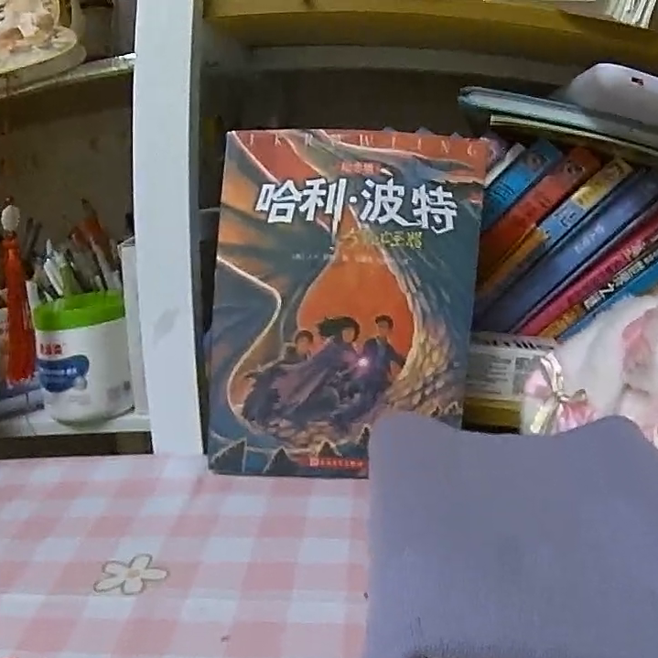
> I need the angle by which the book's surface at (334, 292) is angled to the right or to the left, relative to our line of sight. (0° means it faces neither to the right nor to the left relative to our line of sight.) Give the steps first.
Normal (right, down, forward): (-0.28, -0.02, -0.96)
Result: To the left by 16°
